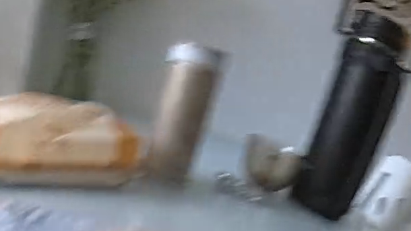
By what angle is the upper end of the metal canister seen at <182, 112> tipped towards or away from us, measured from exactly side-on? 6 degrees towards
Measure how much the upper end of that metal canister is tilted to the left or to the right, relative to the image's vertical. 14 degrees right
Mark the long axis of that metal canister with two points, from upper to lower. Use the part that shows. <199, 44> and <165, 181>
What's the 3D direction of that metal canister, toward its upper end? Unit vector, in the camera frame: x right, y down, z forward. [0.26, -0.96, -0.10]
